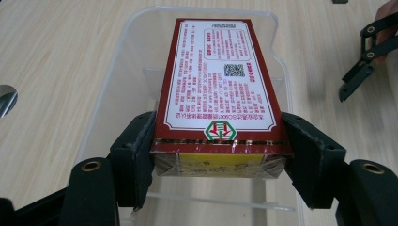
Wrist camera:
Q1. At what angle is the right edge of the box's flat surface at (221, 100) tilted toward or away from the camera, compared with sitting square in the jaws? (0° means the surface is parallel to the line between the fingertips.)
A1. 0°

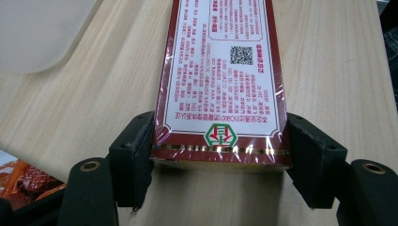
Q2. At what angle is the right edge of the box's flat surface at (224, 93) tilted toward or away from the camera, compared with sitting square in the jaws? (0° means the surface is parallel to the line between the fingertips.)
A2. 1° toward

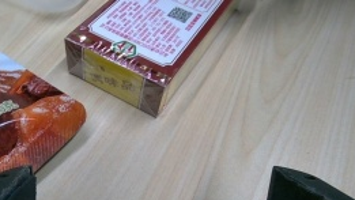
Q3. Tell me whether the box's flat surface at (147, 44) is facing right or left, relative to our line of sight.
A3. right

